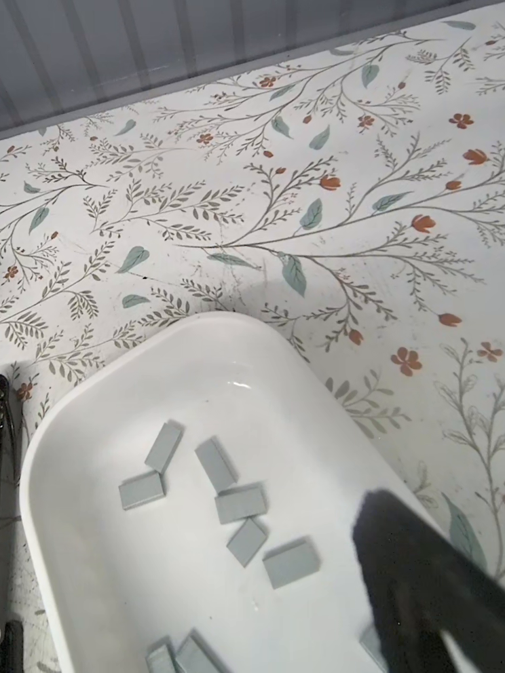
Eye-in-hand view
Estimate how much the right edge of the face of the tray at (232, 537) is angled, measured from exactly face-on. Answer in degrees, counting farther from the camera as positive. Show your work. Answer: Normal (right, down, forward): (-0.06, -0.43, -0.90)
Result: -5
